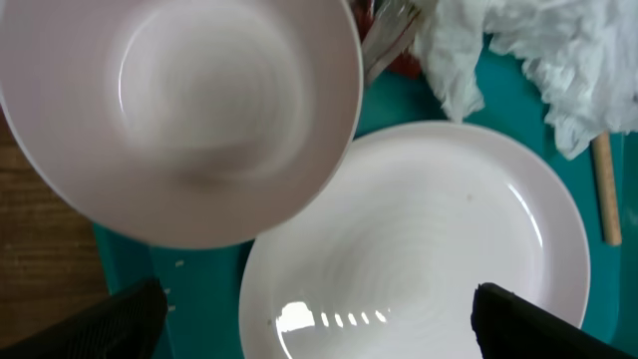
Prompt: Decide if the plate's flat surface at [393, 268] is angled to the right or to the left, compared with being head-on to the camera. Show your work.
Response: Normal (right, down, forward): [0.12, 0.18, -0.98]
Result: right

